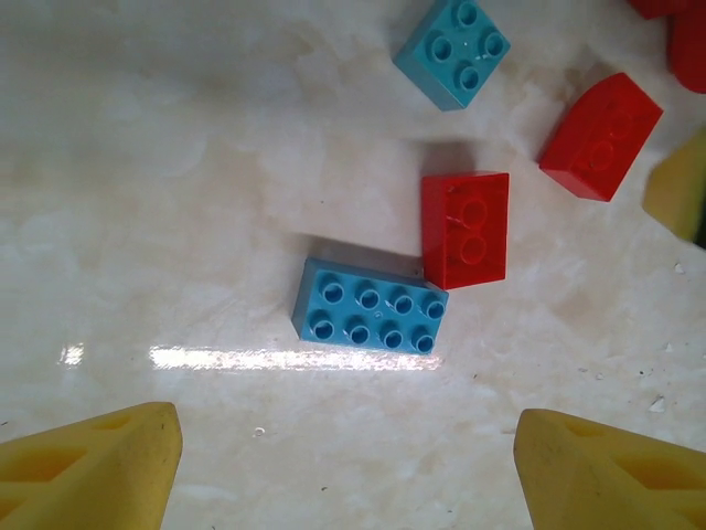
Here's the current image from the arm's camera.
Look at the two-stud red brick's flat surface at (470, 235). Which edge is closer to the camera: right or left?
left
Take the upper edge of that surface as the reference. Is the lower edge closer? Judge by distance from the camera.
no
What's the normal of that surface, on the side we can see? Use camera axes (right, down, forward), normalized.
(0.25, 0.24, -0.94)
